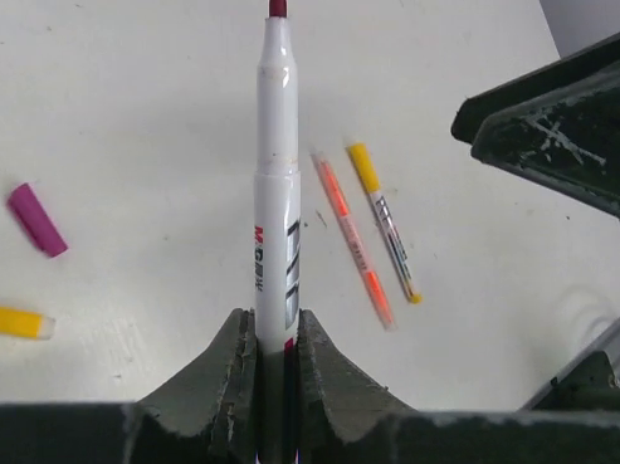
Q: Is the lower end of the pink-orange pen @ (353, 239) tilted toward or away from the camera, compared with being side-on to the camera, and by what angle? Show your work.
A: Ends: lower (391, 328); upper (316, 151)
Axis, upper to lower (right, down, forward): x=0.39, y=0.92, z=0.01
Result: away from the camera by 4°
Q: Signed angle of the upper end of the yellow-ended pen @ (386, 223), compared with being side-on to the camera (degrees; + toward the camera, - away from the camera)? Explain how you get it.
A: Ends: upper (356, 143); lower (416, 303)
Axis, lower to upper (right, down, forward): x=-0.36, y=-0.93, z=0.00
Result: 2
